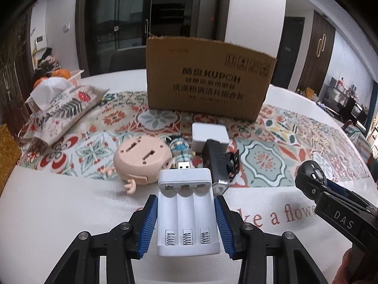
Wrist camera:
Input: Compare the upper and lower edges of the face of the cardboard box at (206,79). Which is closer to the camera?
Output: upper
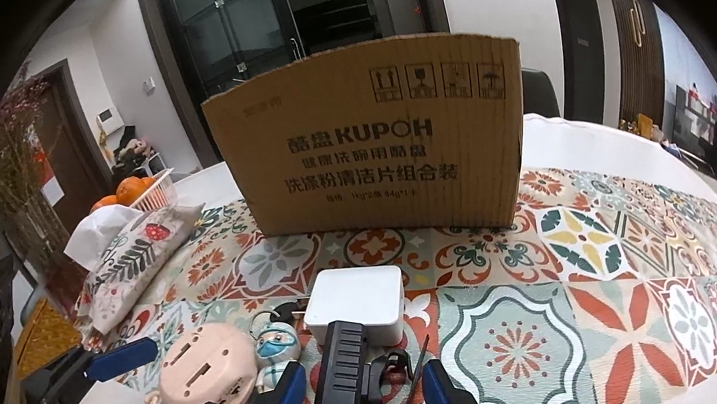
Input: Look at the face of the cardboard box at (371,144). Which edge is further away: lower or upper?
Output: lower
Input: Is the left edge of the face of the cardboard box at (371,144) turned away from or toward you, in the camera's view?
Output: away
